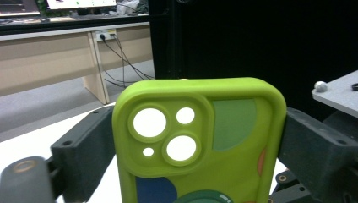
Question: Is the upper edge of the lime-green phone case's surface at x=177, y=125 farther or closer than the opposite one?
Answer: closer

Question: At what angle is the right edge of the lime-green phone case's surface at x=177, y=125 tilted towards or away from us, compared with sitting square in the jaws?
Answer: away from us by 6°

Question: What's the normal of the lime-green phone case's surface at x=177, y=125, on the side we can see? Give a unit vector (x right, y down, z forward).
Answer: (0.11, 0.28, -0.95)

